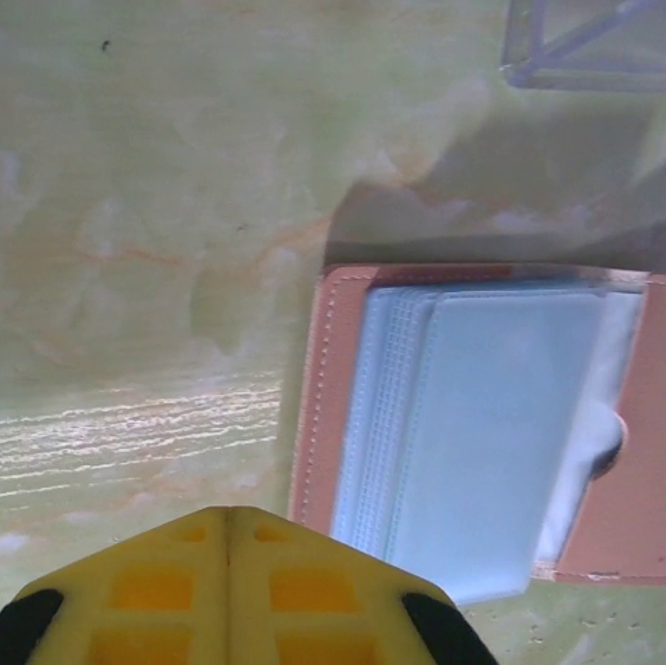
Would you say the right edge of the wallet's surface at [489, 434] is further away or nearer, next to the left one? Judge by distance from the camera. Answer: further away
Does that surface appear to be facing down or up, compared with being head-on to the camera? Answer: down
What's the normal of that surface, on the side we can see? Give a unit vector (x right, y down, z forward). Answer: [0.44, 0.32, -0.84]
